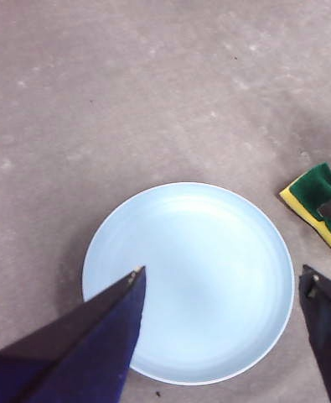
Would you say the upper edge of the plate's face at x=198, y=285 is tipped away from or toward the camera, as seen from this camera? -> Away
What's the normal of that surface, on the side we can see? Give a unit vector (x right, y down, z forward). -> [0.01, -0.51, -0.86]
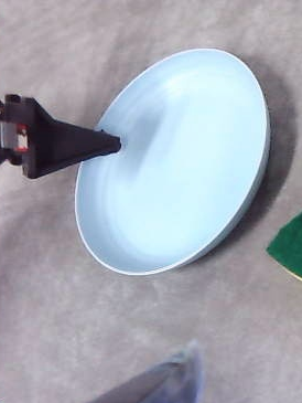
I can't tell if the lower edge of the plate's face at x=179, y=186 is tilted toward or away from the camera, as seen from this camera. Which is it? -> Toward
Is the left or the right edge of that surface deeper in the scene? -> Left
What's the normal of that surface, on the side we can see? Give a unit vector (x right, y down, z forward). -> [-0.70, -0.34, -0.63]
